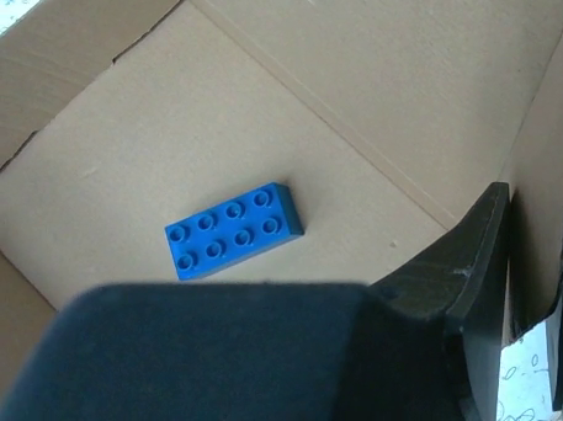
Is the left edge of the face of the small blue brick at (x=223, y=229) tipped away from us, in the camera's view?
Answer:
Yes.
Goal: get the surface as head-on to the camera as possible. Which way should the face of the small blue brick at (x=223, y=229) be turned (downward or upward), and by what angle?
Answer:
Turn it downward by 5 degrees.
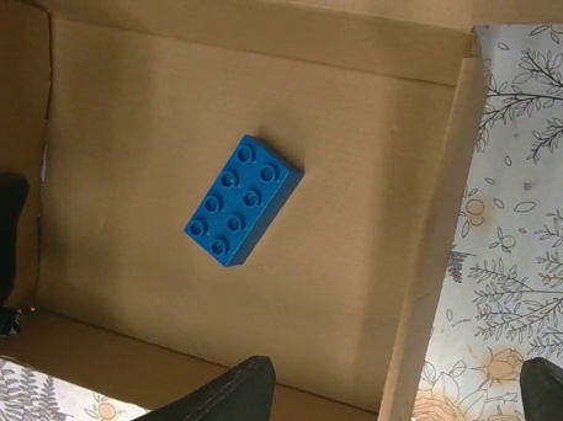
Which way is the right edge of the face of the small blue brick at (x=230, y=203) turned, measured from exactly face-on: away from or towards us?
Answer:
Towards us.
